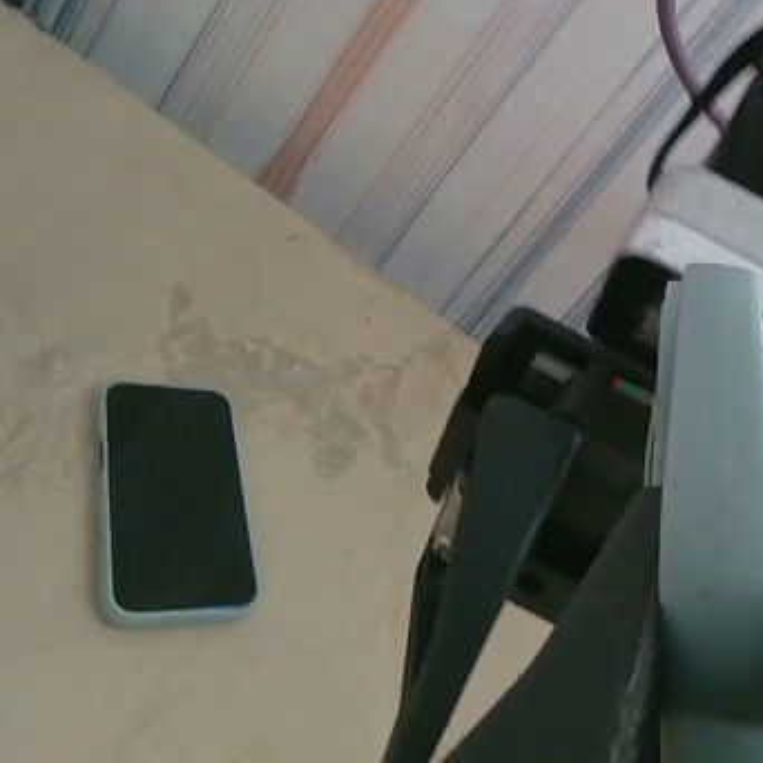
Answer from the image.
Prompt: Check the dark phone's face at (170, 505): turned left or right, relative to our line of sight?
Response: right

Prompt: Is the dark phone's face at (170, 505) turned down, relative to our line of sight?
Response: no

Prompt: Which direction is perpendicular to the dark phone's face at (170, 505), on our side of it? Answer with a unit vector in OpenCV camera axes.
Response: [0.45, -0.61, -0.65]

